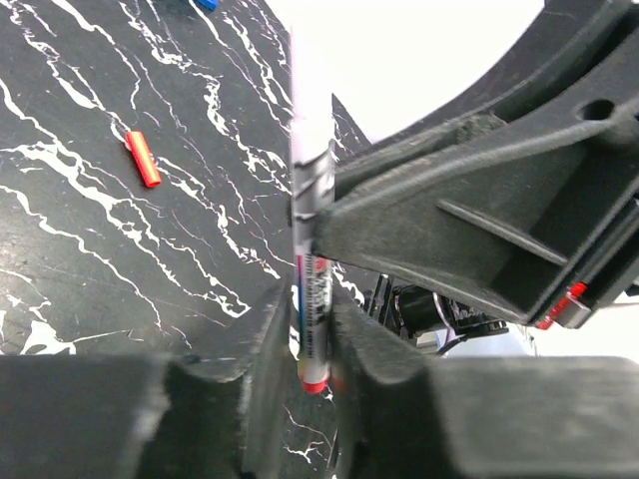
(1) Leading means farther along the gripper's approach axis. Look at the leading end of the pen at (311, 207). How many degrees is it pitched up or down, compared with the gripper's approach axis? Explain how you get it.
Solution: Ends: upper (308, 6); lower (314, 392)
Axis, lower to upper (right, down, forward): (0.00, -0.86, -0.51)
Fingers: (0.00, -0.76, 0.65)
Result: 71 degrees up
